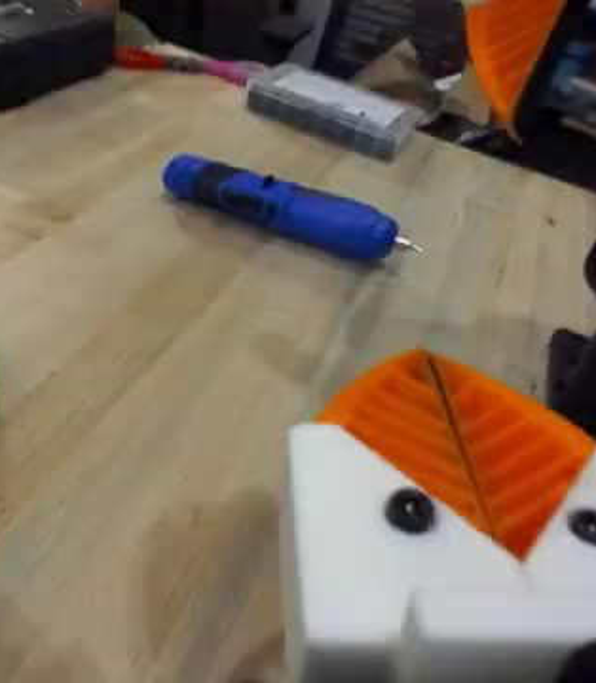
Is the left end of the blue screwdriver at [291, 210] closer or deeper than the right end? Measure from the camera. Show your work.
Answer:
Ends: left [165, 167]; right [417, 253]
Axis, right to left (right, down, forward): (-0.93, -0.35, 0.12)
Result: Deeper.
